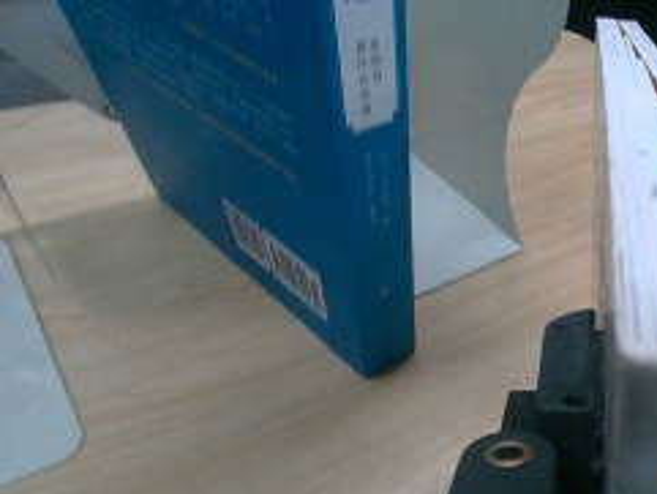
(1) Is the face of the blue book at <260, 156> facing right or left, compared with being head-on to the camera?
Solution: left
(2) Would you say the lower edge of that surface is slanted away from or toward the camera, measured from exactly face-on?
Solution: away
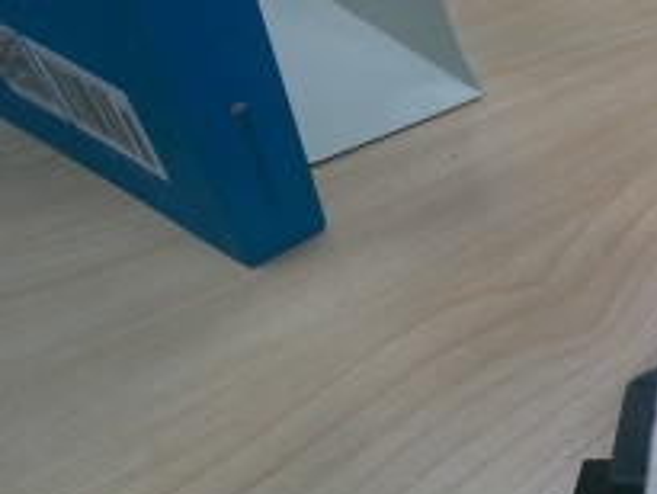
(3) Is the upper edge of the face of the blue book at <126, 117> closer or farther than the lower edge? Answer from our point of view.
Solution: closer
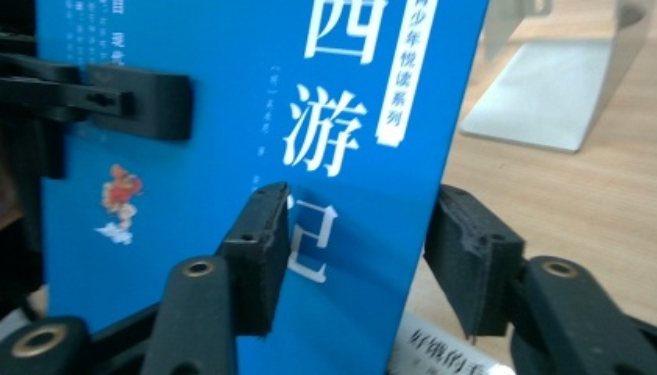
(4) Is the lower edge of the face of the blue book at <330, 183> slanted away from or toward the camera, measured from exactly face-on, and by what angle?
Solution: away by 7 degrees
